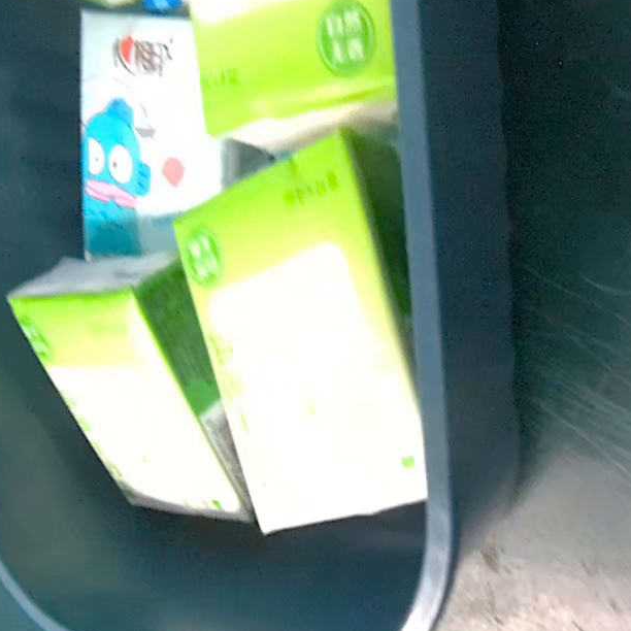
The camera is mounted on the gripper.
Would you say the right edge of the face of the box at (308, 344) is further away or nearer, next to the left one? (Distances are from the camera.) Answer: Nearer.
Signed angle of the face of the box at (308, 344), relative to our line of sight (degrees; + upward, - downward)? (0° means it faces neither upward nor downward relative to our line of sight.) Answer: -8
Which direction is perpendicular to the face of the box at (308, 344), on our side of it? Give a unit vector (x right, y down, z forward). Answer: (-0.59, 0.07, -0.80)
